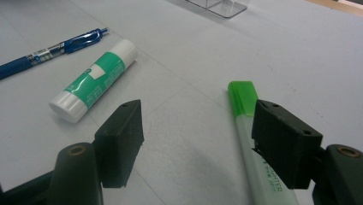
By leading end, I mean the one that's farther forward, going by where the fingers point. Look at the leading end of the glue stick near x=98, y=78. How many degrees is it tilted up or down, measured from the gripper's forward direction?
up by 33 degrees
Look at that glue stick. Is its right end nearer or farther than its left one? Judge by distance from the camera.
farther
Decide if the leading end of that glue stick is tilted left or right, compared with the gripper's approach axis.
right
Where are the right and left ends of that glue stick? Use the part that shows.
x=133, y=44 and x=59, y=116
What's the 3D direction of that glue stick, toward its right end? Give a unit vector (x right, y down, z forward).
x=0.41, y=-0.71, z=0.57
